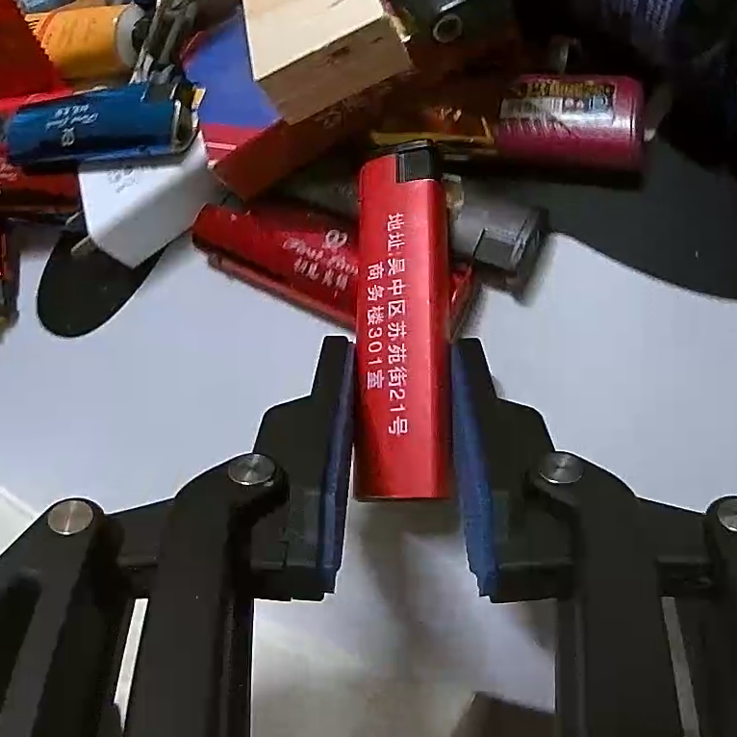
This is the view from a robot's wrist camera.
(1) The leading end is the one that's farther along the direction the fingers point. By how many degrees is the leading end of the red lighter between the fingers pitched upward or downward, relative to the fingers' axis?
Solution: Up by 46°
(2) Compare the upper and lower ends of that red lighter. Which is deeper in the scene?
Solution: Upper
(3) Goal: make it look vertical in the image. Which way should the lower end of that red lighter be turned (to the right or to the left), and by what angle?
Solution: 0°
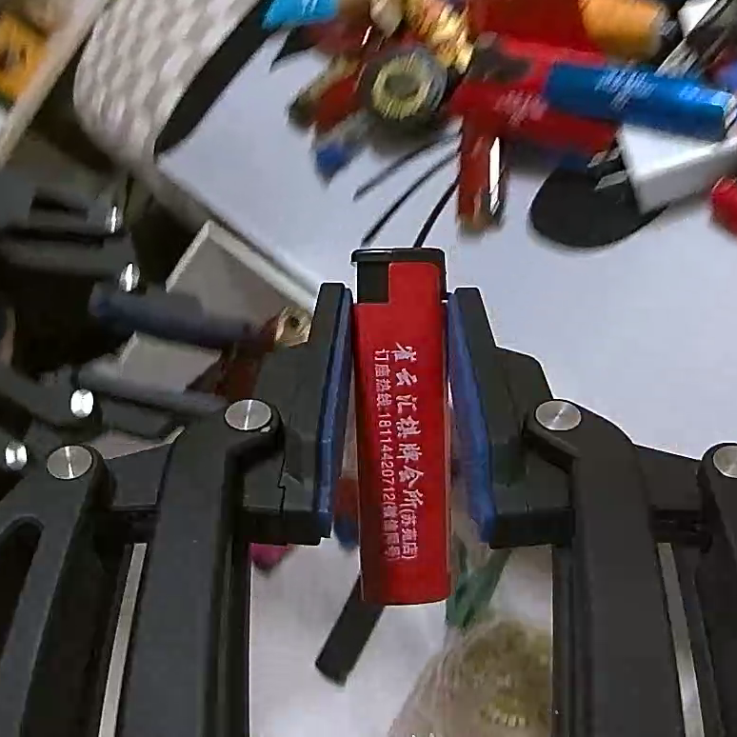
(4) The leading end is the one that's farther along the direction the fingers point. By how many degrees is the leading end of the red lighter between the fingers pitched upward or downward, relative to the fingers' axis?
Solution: Up by 57°
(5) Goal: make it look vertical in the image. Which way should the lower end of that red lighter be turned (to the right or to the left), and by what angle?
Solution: Turn it left by 3°
